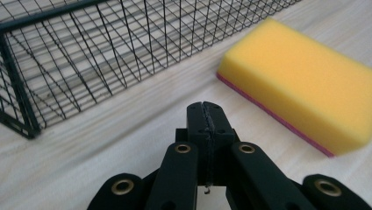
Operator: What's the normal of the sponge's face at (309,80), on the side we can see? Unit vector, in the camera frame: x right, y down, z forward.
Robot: x=0.03, y=-0.49, z=-0.87
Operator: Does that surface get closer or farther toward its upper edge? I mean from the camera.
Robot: Farther.
